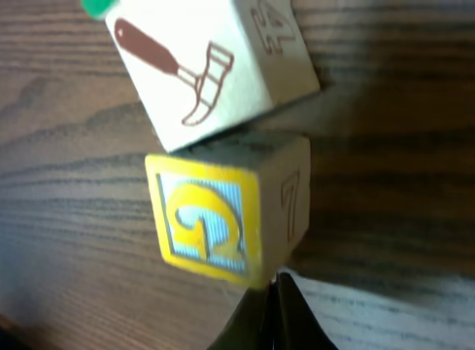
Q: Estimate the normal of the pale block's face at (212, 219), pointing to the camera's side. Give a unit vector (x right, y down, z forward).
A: [-0.48, 0.34, -0.81]
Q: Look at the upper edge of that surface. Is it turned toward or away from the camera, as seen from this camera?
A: Toward the camera.
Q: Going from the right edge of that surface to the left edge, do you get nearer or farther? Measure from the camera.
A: Farther.
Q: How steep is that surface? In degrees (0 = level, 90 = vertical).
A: 2 degrees.
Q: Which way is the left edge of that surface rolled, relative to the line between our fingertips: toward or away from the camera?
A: Away from the camera.
